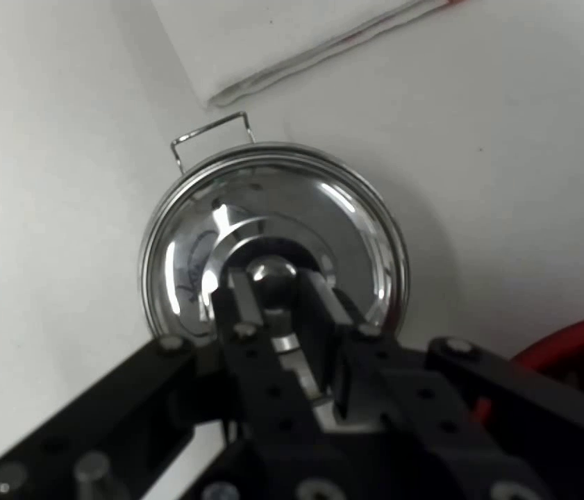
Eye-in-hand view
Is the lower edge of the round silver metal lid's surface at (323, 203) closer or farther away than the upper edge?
Closer
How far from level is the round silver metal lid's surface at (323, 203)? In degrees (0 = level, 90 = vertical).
1°
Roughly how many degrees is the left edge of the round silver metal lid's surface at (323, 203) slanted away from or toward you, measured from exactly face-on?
Toward by 8°
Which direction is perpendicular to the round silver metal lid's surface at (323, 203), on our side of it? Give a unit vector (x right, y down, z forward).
(0.08, -0.08, -0.99)
